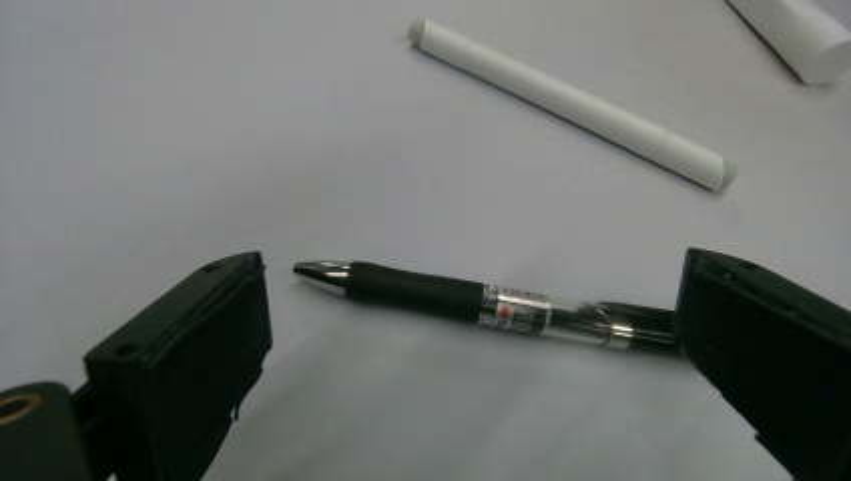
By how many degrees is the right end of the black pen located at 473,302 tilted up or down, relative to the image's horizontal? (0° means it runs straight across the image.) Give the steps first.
Ends: right 674,337; left 293,269
Result: 10 degrees down

